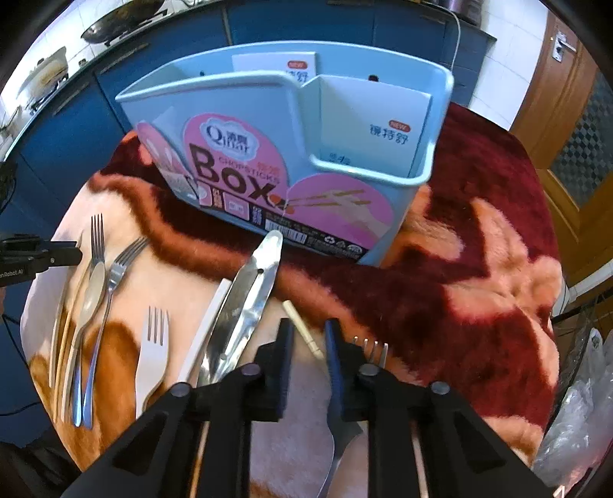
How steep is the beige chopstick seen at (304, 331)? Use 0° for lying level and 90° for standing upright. 3 degrees
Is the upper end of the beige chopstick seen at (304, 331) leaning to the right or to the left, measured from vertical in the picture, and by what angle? Left by 32 degrees
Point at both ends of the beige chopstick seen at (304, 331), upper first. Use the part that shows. (285, 300) and (323, 362)
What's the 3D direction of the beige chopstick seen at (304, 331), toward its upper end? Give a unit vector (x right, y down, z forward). (-0.53, -0.75, 0.40)
